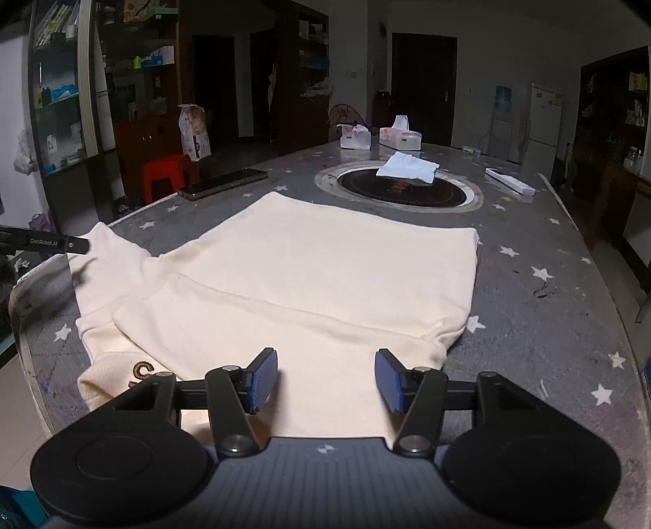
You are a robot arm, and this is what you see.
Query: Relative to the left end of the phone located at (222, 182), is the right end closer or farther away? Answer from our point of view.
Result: Farther away.
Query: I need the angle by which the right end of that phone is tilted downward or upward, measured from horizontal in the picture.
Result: Upward by 17 degrees.
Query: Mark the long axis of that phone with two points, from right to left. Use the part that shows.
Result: (266, 170) and (179, 196)
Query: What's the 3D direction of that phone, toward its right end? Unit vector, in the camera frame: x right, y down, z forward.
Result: [0.72, -0.37, 0.59]
